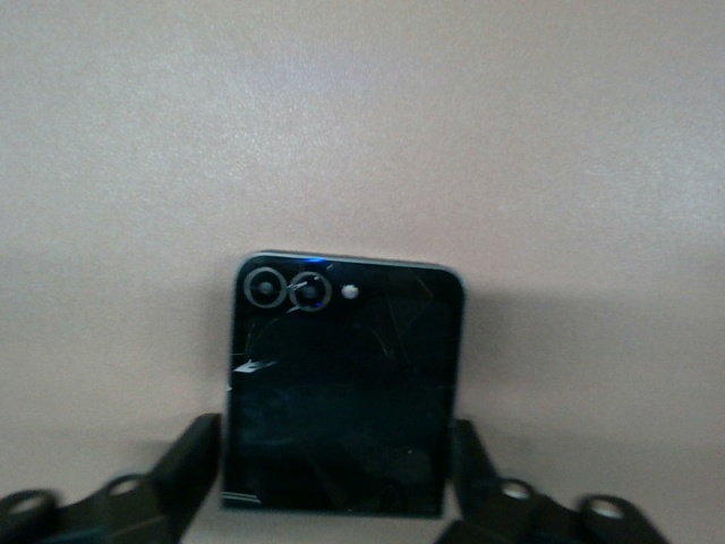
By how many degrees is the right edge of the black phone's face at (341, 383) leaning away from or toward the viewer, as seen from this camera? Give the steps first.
Normal (right, down, forward): [0.06, 0.06, -1.00]
Result: 1° away
